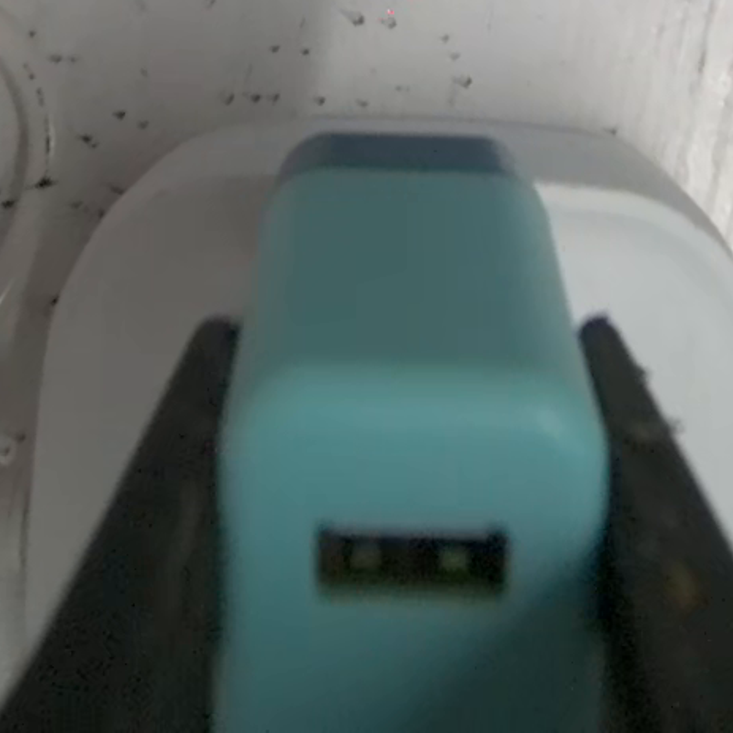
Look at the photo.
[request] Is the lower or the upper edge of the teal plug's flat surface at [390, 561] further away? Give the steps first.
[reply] Normal (right, down, forward): (-0.02, 0.49, -0.87)
Result: lower
